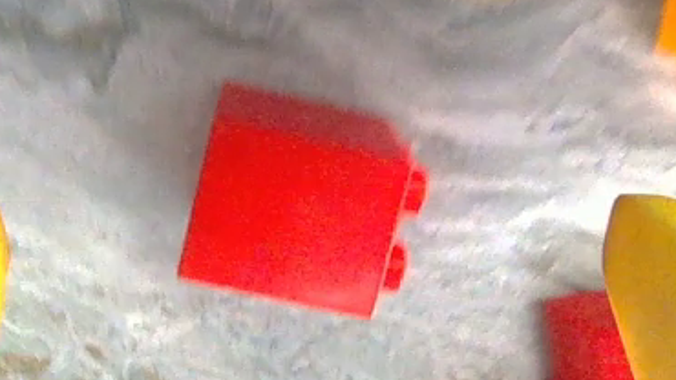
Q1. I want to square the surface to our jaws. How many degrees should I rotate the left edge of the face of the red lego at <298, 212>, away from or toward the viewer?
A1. Turn it 1 deg away from the viewer

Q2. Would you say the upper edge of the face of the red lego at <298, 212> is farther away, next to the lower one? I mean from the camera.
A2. No

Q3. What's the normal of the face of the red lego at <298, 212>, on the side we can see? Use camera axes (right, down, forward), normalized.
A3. x=0.06, y=0.35, z=-0.93

